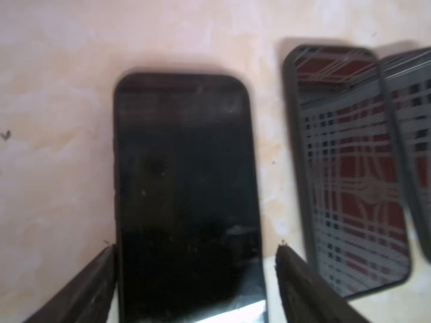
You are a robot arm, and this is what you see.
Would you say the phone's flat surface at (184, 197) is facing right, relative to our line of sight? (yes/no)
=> Yes
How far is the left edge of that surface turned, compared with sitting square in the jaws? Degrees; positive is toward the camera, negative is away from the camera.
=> 13
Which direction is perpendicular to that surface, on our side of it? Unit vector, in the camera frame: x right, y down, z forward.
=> (0.33, -0.05, -0.94)
